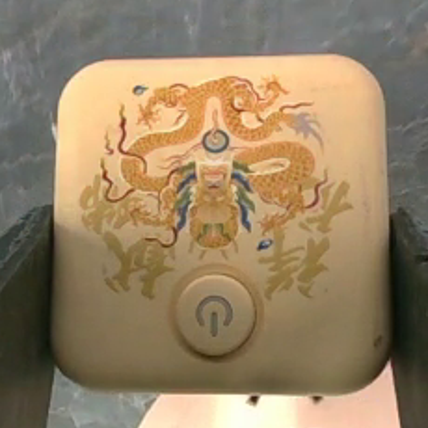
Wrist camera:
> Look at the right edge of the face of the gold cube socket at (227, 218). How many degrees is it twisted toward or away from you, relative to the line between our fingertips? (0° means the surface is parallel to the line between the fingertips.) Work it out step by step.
Normal (right, down, forward): x=-0.11, y=-0.06, z=-0.99
Line between the fingertips: x=1.00, y=0.00, z=-0.03
Result: 5° toward me.
